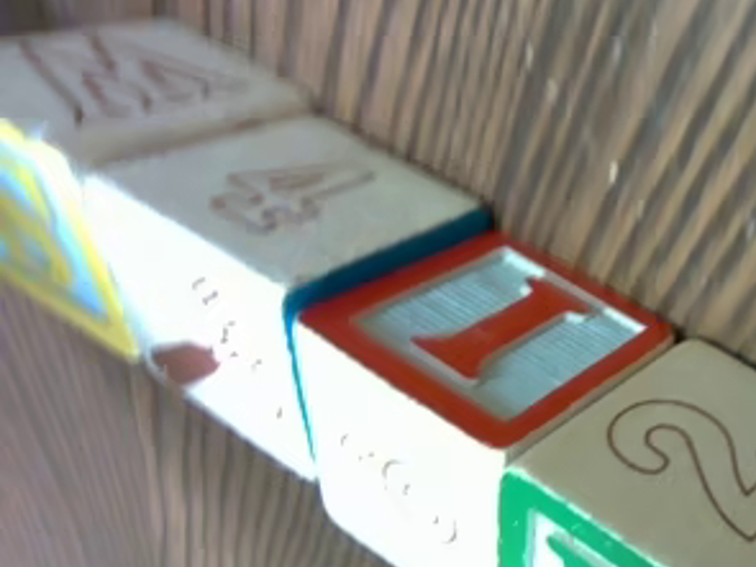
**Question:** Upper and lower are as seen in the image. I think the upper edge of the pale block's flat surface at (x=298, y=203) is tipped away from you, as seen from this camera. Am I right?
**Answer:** yes

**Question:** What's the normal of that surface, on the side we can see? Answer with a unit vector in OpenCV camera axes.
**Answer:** x=-0.07, y=-0.79, z=-0.62

